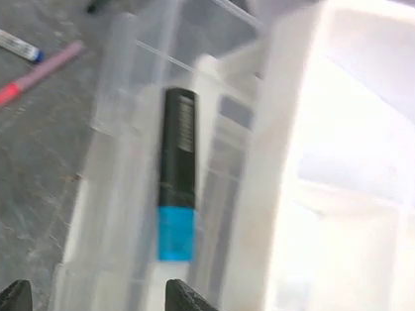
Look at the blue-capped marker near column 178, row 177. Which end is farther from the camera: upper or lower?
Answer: Upper
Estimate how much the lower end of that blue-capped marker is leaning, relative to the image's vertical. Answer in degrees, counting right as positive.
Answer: -3
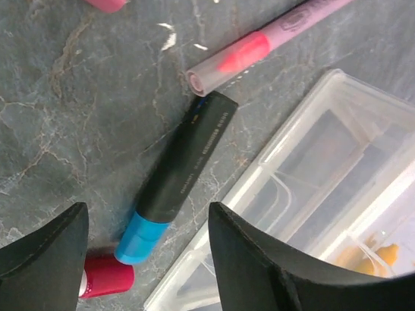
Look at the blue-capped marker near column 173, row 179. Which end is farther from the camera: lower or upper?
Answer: Lower
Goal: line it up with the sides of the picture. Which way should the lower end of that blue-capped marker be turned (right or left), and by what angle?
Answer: Turn it 28 degrees right
